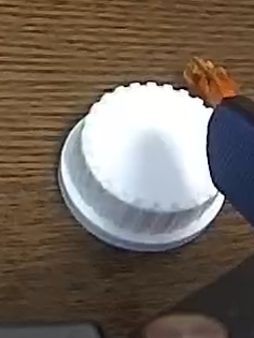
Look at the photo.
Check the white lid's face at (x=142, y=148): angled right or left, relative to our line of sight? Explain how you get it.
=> Normal (right, down, forward): [0.24, -0.50, -0.83]
Result: right
